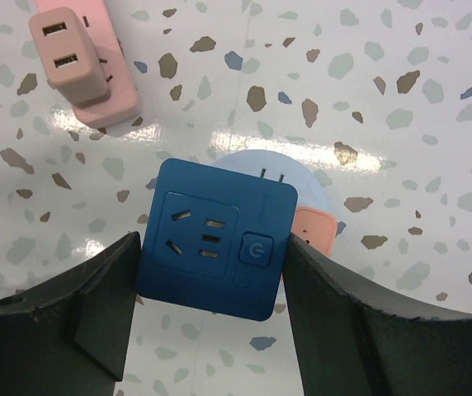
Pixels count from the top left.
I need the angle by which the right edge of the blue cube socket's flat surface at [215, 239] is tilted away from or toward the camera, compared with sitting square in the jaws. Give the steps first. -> Normal (right, down, forward): (0.08, -0.02, -1.00)
Line between the fingertips: (1.00, 0.00, 0.06)
Result: 1 degree away
